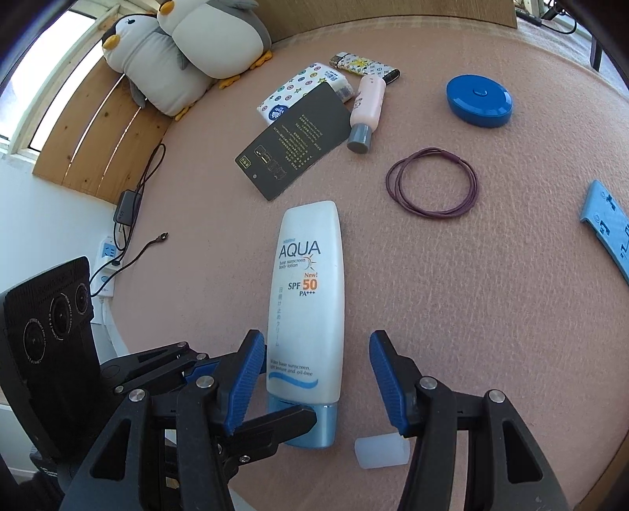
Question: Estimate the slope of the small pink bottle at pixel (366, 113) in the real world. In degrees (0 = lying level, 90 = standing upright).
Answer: 7 degrees

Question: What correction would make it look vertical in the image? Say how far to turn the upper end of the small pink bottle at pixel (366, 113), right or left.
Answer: turn it left by 13 degrees

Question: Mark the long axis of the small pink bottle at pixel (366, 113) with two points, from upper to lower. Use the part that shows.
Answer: (374, 74) and (357, 153)

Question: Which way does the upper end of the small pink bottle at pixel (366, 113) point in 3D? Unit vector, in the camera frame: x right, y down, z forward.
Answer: [0.24, -0.97, 0.00]

